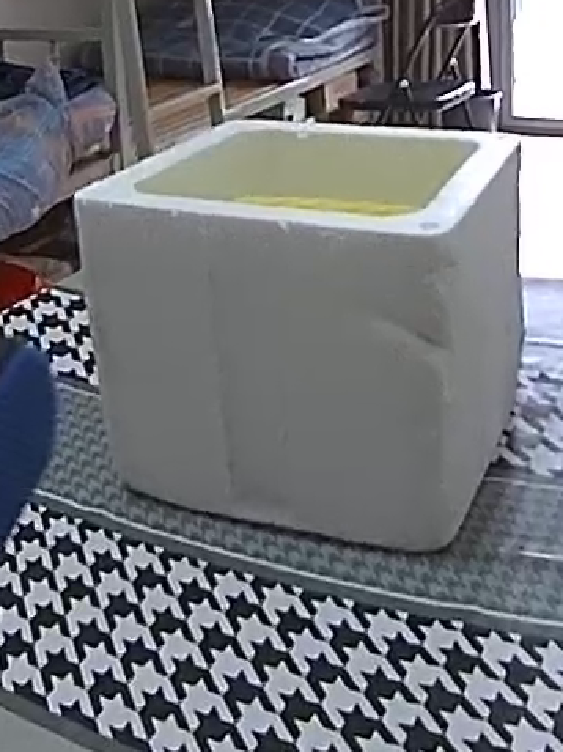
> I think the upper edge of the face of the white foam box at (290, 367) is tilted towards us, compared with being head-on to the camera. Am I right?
yes
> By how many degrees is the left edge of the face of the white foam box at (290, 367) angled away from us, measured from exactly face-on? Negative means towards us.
25
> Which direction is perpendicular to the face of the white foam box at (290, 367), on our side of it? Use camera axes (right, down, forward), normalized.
(-0.39, 0.45, -0.81)
